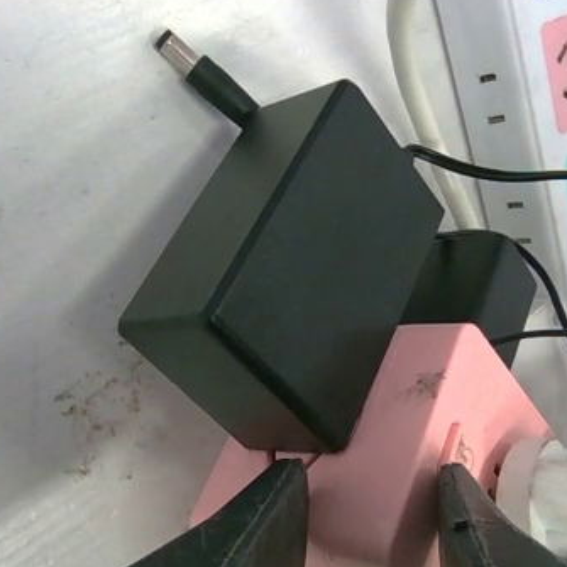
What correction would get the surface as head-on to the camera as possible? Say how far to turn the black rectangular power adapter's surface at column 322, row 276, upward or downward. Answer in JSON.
{"turn": "down", "degrees": 12}
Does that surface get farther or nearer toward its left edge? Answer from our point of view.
Nearer.
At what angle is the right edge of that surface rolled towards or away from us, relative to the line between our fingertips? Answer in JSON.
{"direction": "away", "degrees": 47}
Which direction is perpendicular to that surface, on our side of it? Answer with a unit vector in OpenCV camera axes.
x=0.62, y=-0.15, z=-0.77
